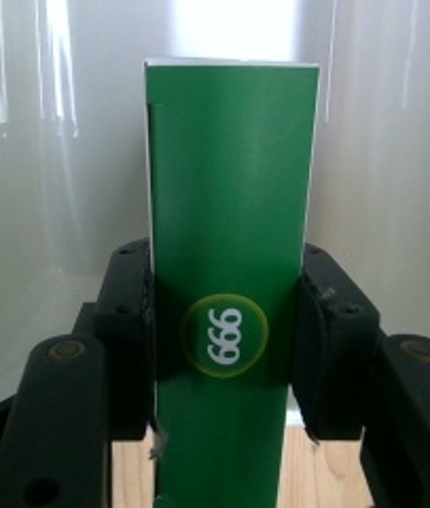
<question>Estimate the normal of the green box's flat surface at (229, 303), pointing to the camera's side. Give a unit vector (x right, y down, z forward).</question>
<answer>(0.09, 0.28, -0.96)</answer>
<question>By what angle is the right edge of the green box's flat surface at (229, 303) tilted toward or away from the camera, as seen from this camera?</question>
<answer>8° away</answer>
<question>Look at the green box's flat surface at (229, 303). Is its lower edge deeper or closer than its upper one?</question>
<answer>Deeper</answer>
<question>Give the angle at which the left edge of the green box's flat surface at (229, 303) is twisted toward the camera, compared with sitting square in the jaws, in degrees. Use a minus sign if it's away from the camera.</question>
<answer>1</answer>
